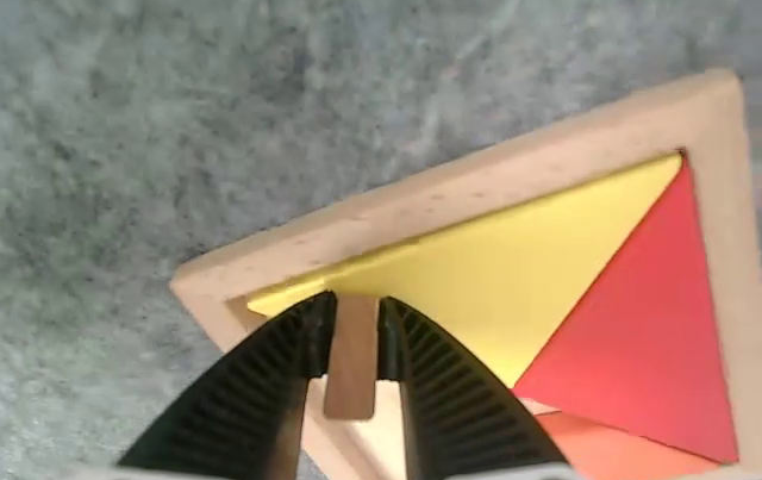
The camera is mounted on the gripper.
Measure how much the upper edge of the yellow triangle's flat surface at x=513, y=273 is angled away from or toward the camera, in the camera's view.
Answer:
38° toward.
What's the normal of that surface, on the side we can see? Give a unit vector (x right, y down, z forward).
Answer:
x=-0.08, y=0.56, z=-0.82
